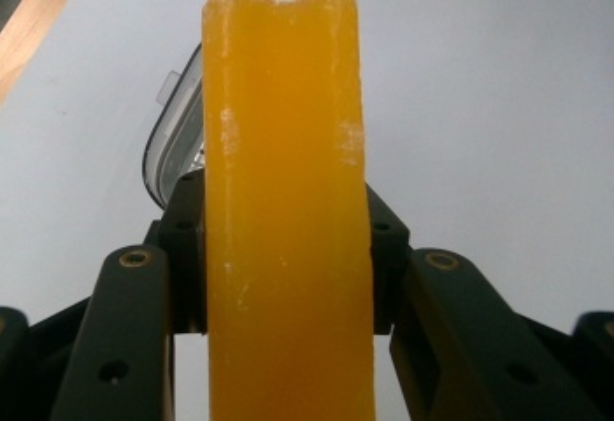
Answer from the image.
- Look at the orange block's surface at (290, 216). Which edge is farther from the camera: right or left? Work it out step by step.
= Normal (right, down, forward): [0.19, -0.06, -0.98]
Result: The right edge
